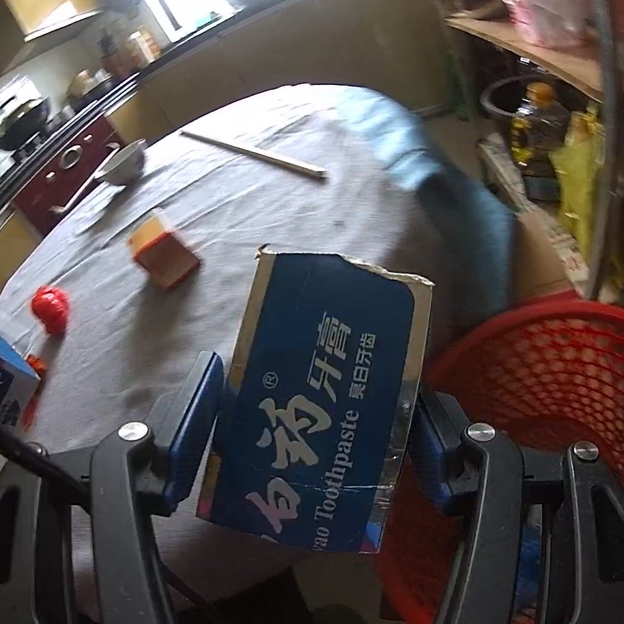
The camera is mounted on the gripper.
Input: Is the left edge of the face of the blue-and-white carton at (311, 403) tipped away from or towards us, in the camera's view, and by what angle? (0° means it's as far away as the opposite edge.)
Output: 12° away
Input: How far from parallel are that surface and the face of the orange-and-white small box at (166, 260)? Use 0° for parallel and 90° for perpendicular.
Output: 61°
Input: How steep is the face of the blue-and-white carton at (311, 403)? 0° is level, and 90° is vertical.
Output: 26°
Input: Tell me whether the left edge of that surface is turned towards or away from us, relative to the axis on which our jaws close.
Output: Away
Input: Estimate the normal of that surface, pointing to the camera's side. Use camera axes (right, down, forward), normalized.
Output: x=-0.21, y=-0.23, z=-0.95
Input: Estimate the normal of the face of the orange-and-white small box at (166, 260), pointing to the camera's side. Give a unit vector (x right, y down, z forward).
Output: x=0.49, y=0.48, z=-0.73
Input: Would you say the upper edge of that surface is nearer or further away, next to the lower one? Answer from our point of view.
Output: Nearer
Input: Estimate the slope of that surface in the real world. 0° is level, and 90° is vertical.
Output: 87°
